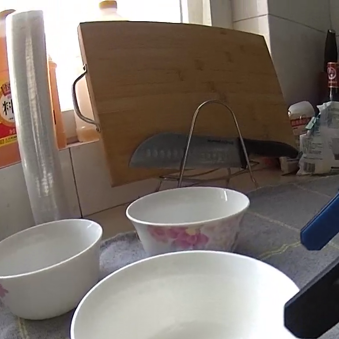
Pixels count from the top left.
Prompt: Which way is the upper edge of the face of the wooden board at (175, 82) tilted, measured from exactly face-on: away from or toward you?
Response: Away from me.

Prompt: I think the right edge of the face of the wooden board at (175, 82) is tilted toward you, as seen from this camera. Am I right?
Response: No.

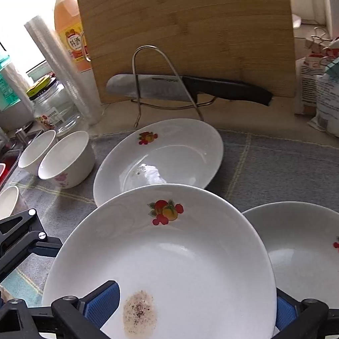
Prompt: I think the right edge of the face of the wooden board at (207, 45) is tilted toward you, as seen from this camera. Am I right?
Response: Yes.

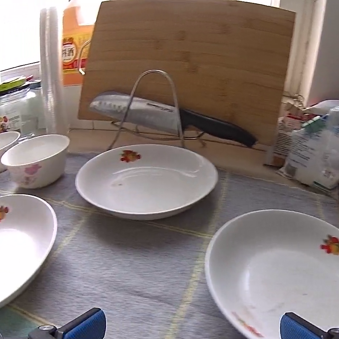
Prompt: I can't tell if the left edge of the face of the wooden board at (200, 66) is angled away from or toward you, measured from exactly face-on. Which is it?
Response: Away from me.

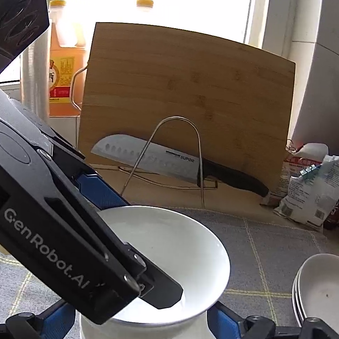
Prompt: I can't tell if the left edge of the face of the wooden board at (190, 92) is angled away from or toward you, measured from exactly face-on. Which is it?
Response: Toward me.

